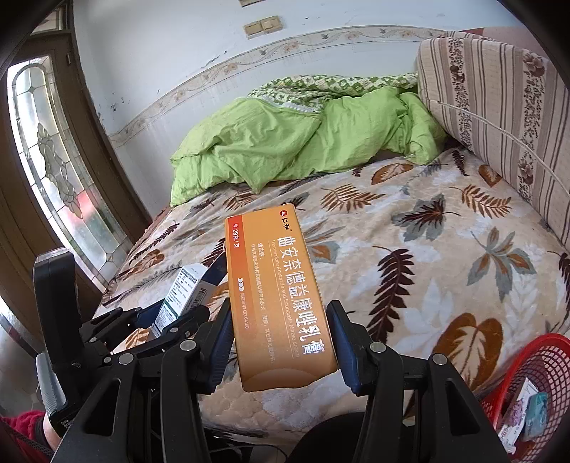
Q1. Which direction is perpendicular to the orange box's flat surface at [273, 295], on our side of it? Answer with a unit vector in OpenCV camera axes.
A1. (-0.04, -0.59, -0.81)

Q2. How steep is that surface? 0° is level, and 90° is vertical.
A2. 25°.

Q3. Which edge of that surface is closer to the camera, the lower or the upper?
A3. Lower.

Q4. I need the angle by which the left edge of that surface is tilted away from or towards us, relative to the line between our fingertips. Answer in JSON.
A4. {"direction": "away", "degrees": 3}

